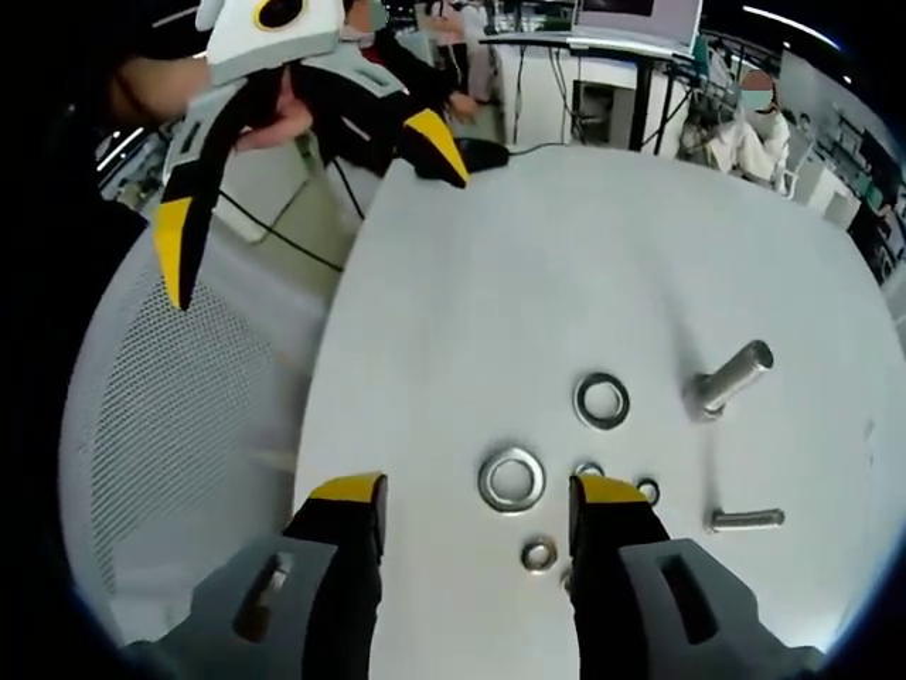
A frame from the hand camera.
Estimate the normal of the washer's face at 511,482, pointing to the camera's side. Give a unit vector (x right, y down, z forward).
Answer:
x=-0.15, y=-0.51, z=-0.85
